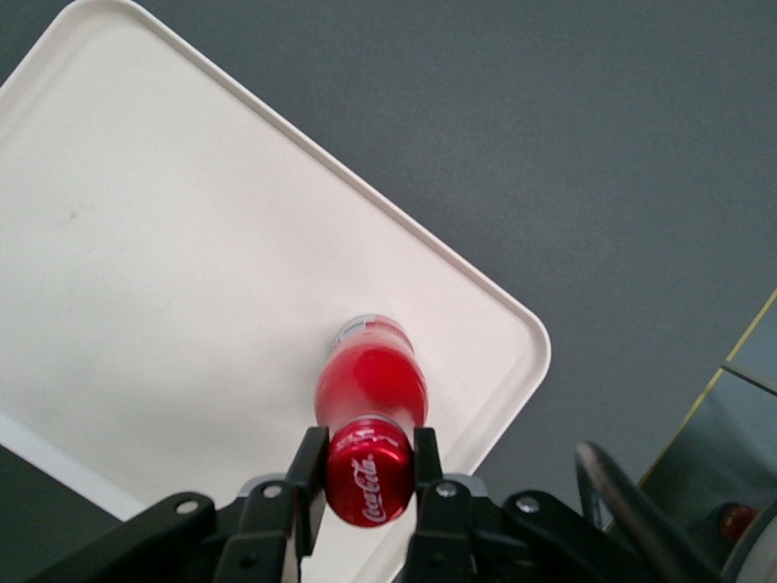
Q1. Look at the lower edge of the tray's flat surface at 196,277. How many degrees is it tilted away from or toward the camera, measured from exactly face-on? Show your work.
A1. Normal (right, down, forward): x=0.11, y=0.05, z=-0.99
Result: 1° away from the camera

